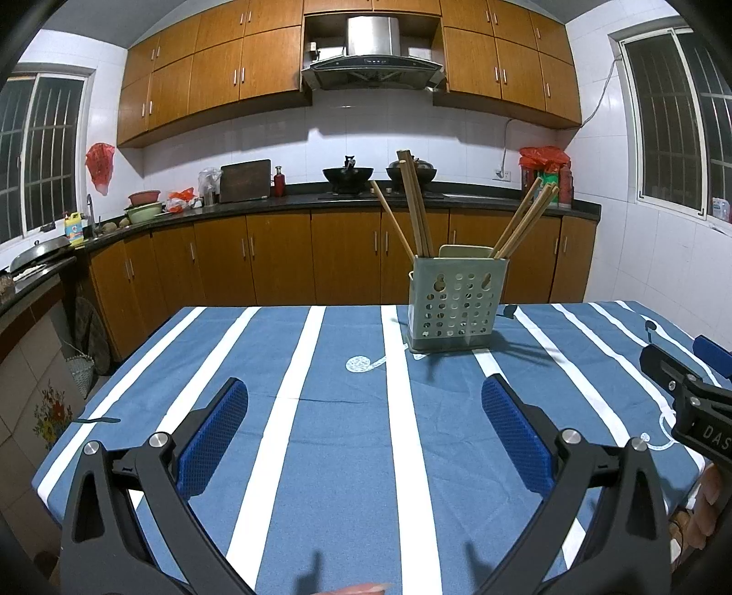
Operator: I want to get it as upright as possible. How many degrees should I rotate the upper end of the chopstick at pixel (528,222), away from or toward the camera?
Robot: turn it 5 degrees away from the camera
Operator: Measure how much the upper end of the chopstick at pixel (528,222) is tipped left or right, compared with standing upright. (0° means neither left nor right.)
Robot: 29 degrees right
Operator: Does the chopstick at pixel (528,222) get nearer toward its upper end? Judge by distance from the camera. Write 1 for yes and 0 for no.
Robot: 1
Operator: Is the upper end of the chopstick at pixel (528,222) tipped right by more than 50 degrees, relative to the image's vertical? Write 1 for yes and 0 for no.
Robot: 0
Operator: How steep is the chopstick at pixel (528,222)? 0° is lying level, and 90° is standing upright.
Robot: 61 degrees
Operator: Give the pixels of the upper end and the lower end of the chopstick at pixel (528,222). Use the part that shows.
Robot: (554,183) and (499,261)
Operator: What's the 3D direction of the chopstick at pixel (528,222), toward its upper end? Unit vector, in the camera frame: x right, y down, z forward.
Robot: x=0.36, y=-0.67, z=-0.65
